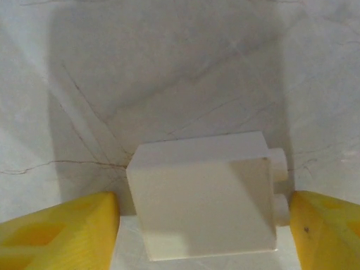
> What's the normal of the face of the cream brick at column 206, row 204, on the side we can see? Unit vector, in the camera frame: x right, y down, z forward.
(-0.09, 0.42, -0.91)
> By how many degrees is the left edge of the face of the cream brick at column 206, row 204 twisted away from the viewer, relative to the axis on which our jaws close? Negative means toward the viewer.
1
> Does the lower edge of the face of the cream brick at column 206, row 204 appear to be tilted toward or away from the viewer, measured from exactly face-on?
away
